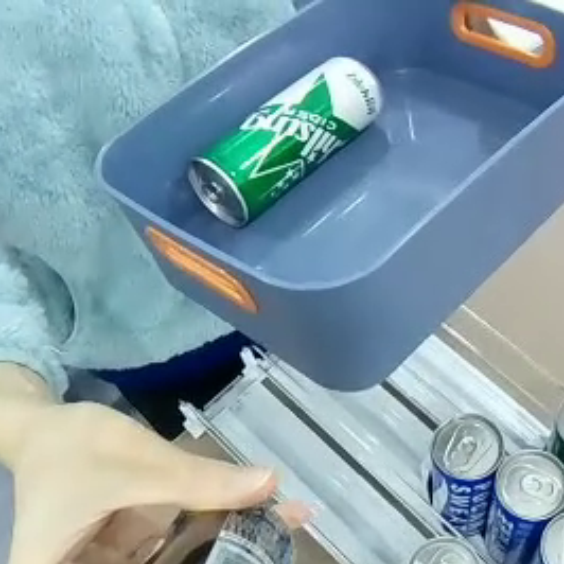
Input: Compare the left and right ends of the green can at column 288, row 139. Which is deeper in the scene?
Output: Right
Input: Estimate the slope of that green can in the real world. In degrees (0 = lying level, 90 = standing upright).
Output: 0°
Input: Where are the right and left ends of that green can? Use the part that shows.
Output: column 371, row 71 and column 208, row 209
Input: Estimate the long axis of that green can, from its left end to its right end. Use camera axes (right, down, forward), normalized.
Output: [0.67, -0.66, 0.33]
